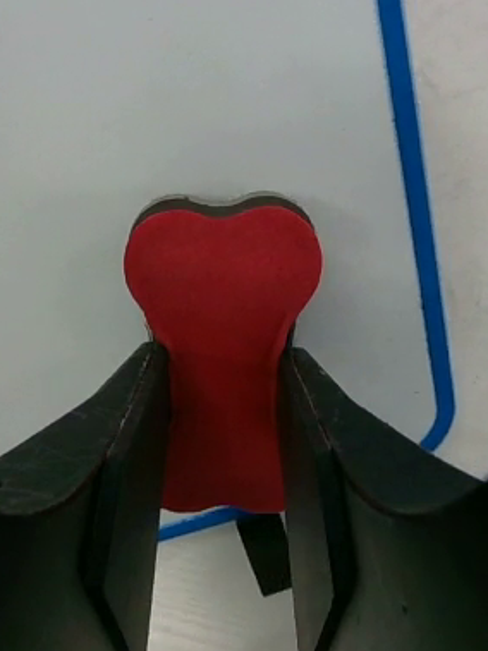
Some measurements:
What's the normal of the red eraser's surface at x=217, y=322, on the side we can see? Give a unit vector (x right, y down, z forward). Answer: [0.08, 0.38, -0.92]
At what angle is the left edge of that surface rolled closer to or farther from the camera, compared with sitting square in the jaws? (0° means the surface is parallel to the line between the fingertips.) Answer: 3 degrees closer to the camera
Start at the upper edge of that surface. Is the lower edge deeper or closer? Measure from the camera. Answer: deeper
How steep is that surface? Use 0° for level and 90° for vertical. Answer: 30 degrees
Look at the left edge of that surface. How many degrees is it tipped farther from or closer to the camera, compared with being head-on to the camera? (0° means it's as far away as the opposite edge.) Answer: 2 degrees closer to the camera
